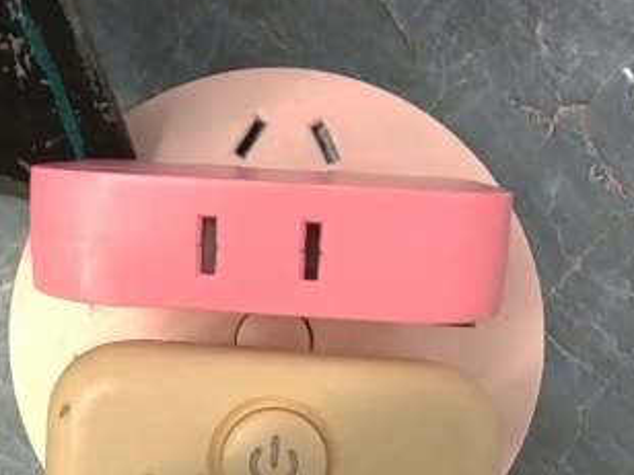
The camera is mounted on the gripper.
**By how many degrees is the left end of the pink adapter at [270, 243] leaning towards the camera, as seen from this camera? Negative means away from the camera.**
-4

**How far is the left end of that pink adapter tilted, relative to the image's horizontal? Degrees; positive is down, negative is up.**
-3

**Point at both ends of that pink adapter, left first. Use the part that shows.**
[30, 229] and [508, 258]

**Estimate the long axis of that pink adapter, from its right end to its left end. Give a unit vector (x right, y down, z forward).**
(-1.00, -0.06, 0.02)

